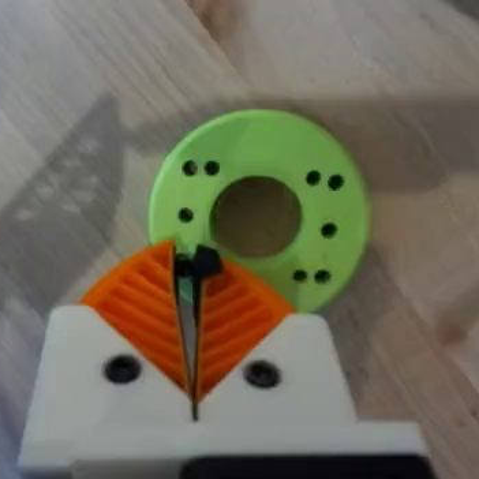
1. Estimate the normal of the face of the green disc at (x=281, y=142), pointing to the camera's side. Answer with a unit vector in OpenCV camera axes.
x=0.05, y=0.23, z=-0.97
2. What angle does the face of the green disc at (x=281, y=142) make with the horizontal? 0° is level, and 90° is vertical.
4 deg
